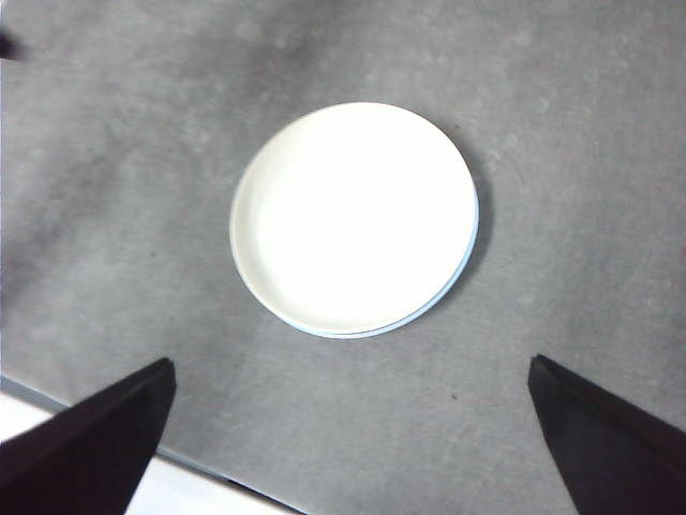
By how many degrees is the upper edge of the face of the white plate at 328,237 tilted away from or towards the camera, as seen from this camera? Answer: 22° away from the camera
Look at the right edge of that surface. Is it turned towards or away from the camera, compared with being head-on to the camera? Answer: Towards the camera
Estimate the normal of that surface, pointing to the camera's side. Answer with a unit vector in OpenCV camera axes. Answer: [-0.16, -0.34, -0.93]
